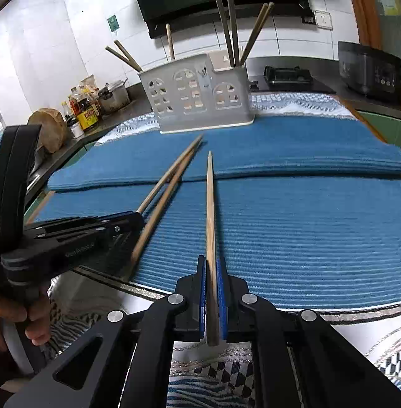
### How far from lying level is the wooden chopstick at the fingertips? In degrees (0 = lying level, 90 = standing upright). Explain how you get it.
Ends: upper <209, 151>; lower <212, 346>
Axis, lower to upper (right, down, forward): [0.03, -0.62, 0.78]
Up: [-0.26, -0.68, -0.68]
Result: 7°.

